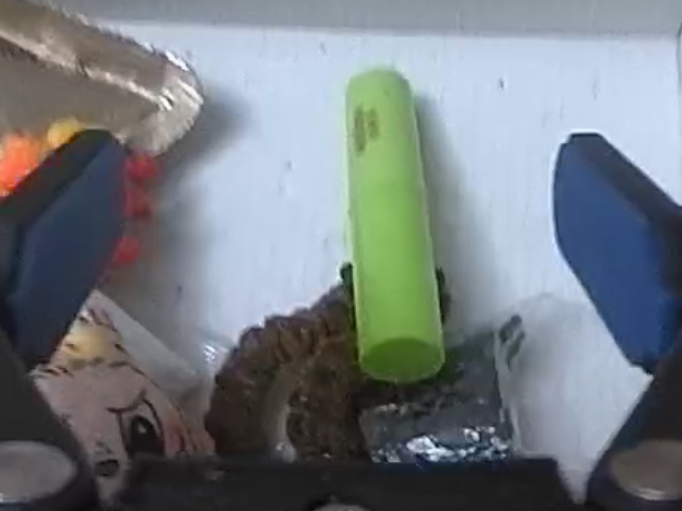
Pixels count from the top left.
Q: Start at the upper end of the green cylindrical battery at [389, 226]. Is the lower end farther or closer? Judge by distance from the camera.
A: Closer
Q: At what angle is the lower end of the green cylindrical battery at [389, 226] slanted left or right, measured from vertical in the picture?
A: Right by 5°
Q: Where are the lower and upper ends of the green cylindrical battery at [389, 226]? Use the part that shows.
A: [404, 383] and [374, 69]
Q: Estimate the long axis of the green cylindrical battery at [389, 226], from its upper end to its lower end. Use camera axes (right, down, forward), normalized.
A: (0.04, 0.79, -0.61)
